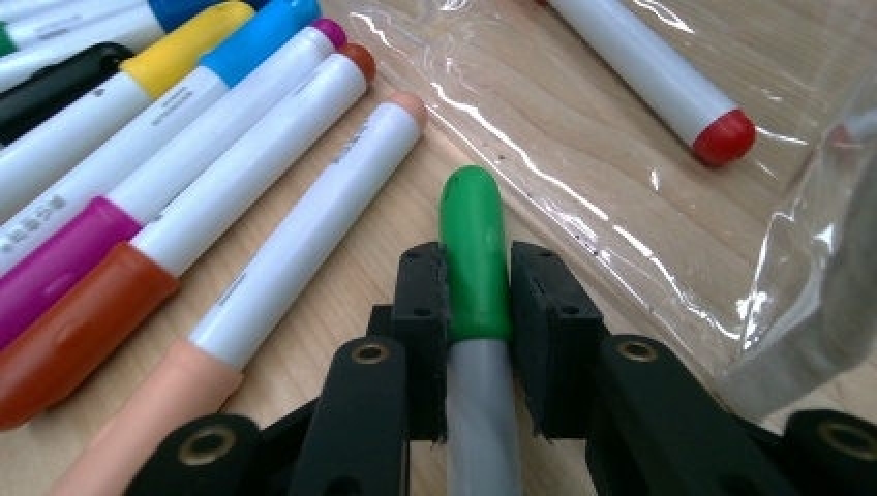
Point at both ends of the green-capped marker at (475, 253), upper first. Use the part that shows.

(470, 166) and (481, 341)

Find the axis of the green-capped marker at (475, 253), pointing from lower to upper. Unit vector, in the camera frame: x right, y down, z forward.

(-0.01, -0.86, 0.50)

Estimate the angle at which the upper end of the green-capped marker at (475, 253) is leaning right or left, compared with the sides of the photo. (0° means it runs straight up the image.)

3 degrees left.

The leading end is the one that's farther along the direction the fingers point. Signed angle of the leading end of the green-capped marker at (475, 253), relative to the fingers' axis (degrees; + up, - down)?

42

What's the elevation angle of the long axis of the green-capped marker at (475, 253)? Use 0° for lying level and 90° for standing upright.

3 degrees.

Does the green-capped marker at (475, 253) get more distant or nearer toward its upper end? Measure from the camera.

More distant.

